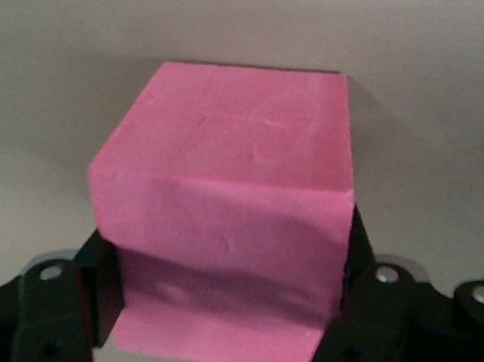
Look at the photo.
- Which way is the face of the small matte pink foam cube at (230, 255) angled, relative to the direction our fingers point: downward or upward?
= down
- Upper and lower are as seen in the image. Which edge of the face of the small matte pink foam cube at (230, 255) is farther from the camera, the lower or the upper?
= lower
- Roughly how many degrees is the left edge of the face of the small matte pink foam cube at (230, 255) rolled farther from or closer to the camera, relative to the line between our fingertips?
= farther by 7°
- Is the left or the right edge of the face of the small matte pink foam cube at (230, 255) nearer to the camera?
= right
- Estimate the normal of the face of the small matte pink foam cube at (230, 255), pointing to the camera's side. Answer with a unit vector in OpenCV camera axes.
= x=-0.16, y=0.61, z=-0.78
